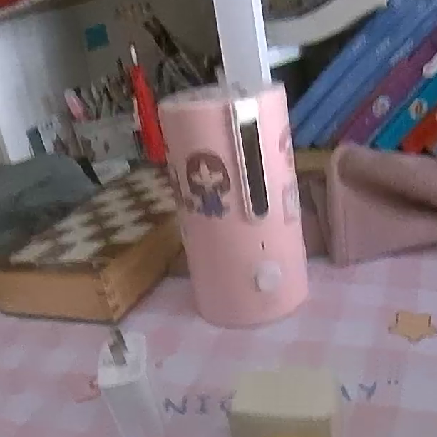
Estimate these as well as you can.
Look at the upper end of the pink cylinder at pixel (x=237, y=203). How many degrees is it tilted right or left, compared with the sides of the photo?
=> 7° left
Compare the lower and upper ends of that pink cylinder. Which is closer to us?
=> Upper
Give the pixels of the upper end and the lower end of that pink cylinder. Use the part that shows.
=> (x=223, y=83) and (x=253, y=325)
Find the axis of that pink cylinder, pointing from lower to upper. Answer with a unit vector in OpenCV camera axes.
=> x=-0.14, y=-0.92, z=-0.37
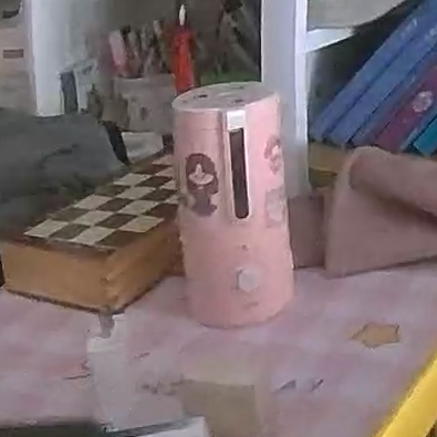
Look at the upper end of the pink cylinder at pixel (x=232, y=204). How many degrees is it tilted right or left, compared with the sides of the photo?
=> 2° left
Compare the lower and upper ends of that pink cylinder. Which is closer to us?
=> Upper
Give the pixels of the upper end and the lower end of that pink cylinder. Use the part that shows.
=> (x=230, y=83) and (x=240, y=325)
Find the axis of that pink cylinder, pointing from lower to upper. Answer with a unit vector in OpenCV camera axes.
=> x=-0.08, y=-0.93, z=-0.35
